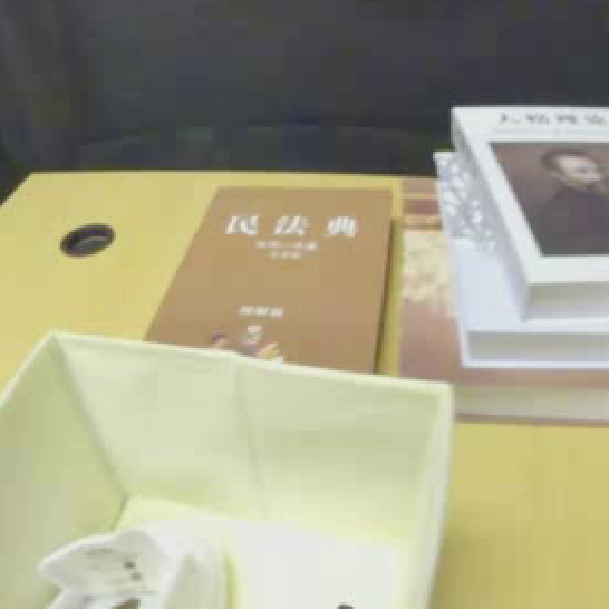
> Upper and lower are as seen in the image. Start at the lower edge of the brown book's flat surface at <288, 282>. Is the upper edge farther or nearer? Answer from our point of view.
Farther.
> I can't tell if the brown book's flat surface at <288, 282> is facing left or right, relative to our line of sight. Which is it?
Left.
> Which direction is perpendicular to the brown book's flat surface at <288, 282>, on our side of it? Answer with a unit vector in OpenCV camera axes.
x=-0.11, y=-0.74, z=-0.66
